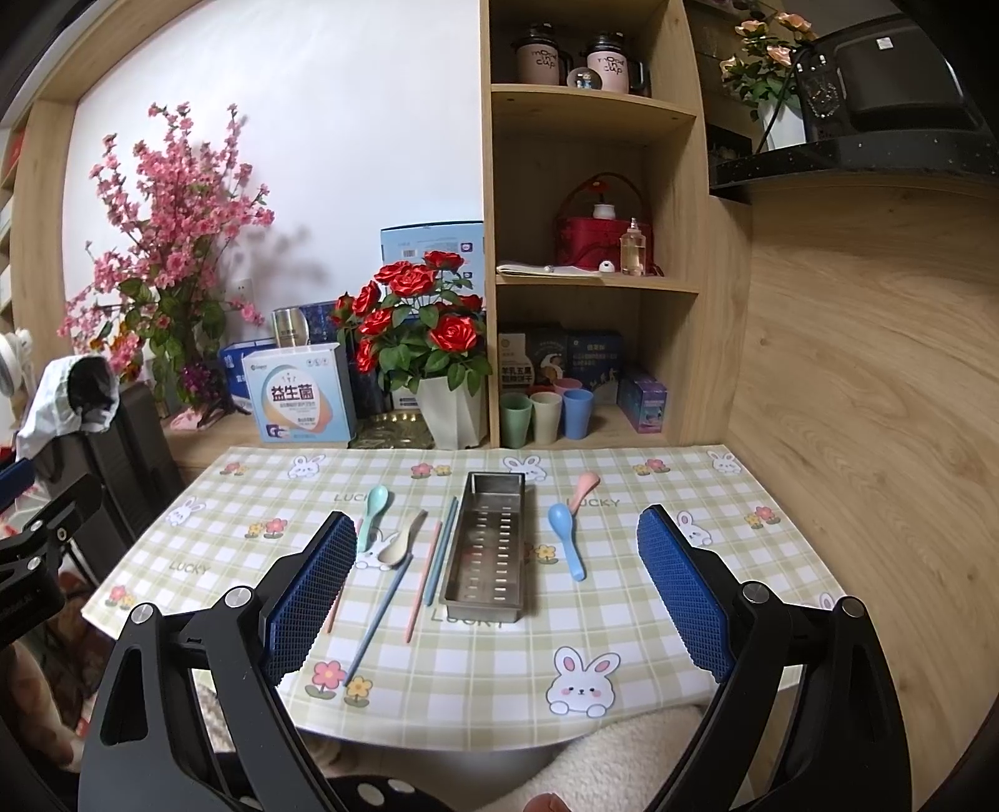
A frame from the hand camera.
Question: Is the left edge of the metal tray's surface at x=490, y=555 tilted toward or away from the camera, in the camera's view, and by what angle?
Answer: away by 2°

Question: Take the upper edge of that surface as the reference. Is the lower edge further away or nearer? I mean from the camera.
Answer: nearer

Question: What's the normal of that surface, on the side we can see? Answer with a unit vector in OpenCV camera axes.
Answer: x=-0.01, y=-0.92, z=-0.39

